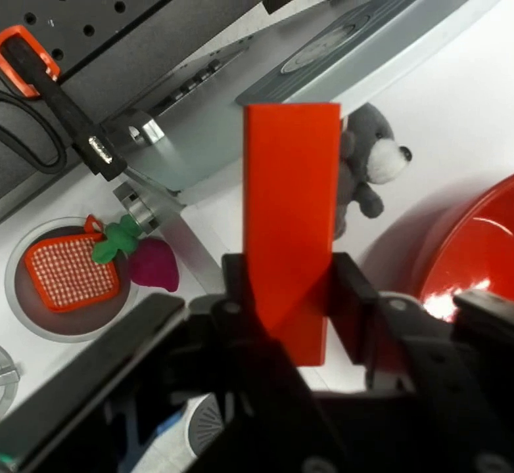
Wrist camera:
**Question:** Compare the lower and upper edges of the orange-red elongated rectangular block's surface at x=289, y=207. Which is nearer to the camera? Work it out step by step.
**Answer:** Normal (right, down, forward): (0.15, 0.26, -0.95)
Result: Upper

